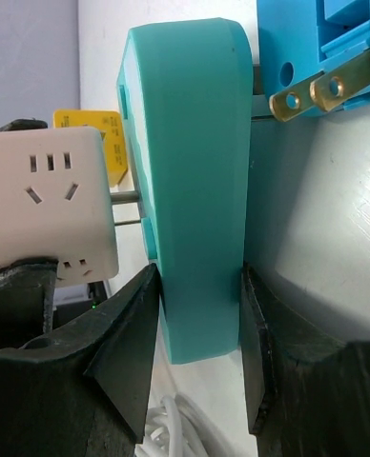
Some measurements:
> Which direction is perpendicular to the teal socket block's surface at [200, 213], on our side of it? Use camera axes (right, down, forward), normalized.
x=0.15, y=0.53, z=-0.83
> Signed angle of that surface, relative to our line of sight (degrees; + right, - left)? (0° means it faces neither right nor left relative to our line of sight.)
12
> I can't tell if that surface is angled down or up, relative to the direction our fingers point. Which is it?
up
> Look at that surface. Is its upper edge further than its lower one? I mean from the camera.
no
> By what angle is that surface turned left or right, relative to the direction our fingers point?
right by 13 degrees
